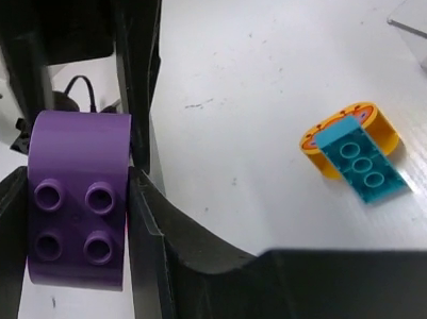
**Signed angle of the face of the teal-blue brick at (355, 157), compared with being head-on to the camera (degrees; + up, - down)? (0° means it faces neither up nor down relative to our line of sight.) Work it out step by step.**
Normal (right, down, forward): [0.01, 0.57, -0.82]
Result: -36

